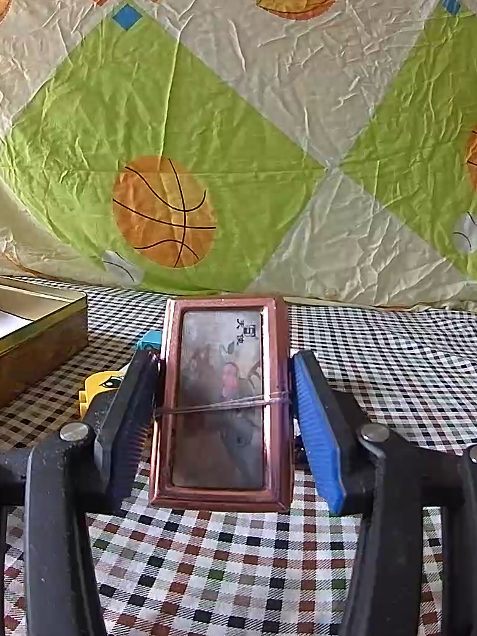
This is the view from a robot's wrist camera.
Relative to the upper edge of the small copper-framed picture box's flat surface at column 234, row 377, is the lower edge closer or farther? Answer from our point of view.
Closer.
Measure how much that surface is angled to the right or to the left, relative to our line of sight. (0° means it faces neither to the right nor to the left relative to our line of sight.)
5° left.
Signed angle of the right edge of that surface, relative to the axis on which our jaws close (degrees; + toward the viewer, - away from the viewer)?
6
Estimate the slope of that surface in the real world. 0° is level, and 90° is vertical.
46°.
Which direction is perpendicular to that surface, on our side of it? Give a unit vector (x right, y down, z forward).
x=-0.07, y=-0.43, z=-0.90
